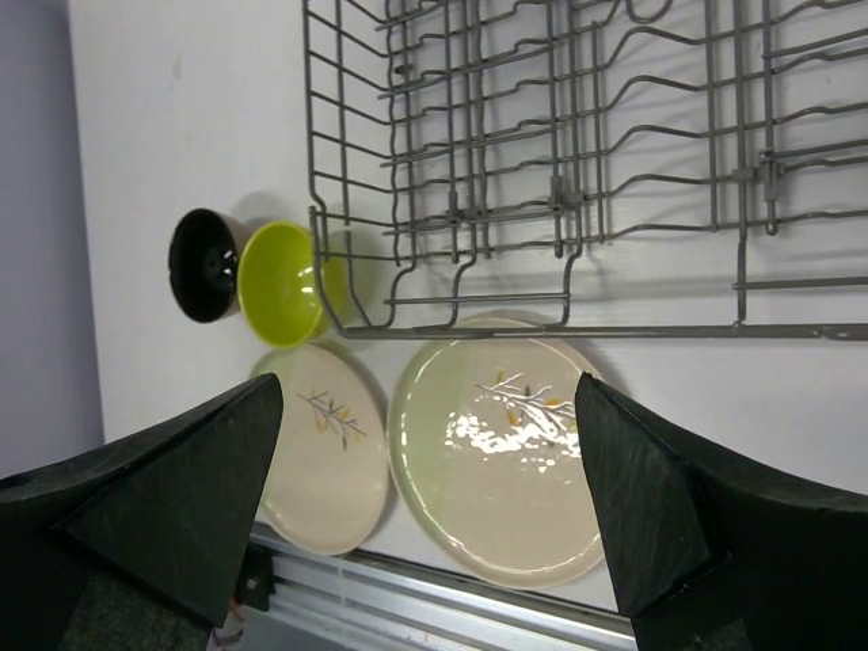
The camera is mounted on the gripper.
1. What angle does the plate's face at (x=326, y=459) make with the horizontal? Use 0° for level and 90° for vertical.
0 deg
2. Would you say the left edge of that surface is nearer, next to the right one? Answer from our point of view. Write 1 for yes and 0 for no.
0
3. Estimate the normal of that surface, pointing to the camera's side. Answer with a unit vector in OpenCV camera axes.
x=-0.55, y=0.05, z=-0.83
